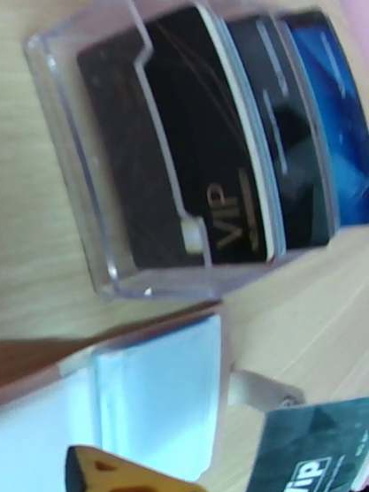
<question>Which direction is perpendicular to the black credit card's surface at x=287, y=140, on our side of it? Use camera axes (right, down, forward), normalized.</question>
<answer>(0.05, 0.22, -0.97)</answer>
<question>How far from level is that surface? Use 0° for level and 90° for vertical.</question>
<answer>41 degrees</answer>
